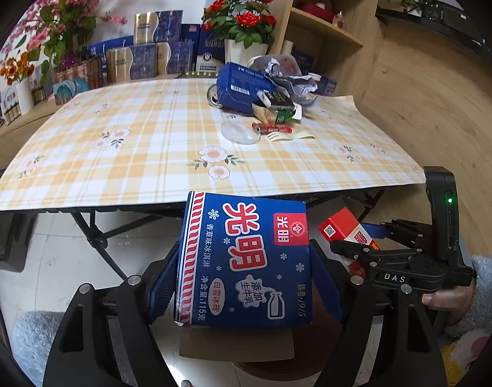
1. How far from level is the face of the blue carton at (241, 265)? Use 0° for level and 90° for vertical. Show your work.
Normal (right, down, forward): [0.12, -0.52, -0.85]
Up: [0.18, -0.69, -0.70]
Result: 13 degrees
